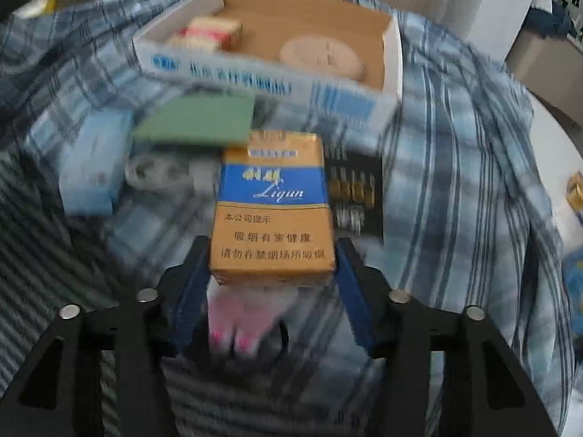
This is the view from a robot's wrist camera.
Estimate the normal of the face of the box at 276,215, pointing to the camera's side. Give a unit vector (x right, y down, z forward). [0.09, -0.48, -0.88]
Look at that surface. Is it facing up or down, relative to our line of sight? Up.
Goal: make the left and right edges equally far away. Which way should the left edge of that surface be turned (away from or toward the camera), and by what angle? Turn it 3 degrees away from the camera.
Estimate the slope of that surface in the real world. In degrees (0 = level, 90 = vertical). 4 degrees.
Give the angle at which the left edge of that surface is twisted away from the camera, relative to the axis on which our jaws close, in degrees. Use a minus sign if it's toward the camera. -1
